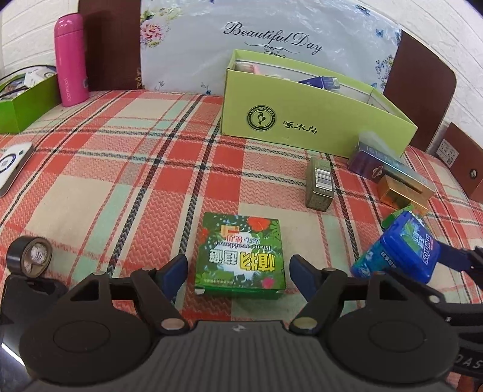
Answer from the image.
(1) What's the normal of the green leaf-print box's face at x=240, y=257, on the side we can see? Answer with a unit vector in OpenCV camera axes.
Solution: (0.12, -0.69, -0.71)
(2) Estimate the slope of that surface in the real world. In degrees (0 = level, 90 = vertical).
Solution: 2°.
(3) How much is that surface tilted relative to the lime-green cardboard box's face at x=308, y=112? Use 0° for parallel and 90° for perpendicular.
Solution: 88°.
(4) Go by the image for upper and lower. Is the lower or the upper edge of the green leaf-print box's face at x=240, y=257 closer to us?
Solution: Lower.
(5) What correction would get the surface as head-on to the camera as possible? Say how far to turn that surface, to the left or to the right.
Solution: Turn it left by 7°.
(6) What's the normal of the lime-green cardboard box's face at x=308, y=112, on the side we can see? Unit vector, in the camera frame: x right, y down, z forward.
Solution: (-0.04, 0.74, -0.67)
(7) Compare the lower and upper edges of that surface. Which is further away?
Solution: Lower.
